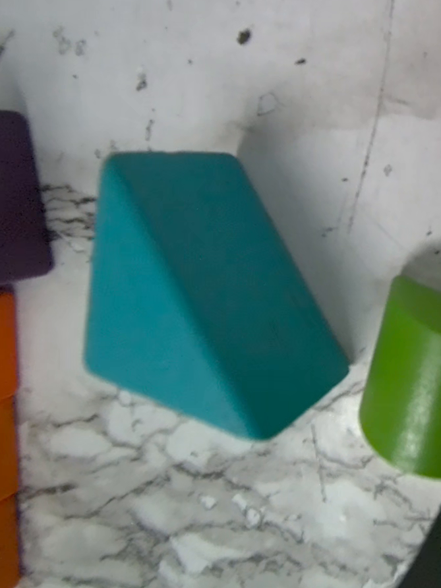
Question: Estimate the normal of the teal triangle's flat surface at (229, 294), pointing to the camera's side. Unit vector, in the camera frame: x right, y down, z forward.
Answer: [0.52, -0.38, -0.76]

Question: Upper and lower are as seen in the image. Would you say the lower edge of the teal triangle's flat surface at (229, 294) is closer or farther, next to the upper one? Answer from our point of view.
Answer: Closer

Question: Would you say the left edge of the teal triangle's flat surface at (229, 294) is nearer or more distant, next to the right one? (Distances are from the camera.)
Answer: Nearer

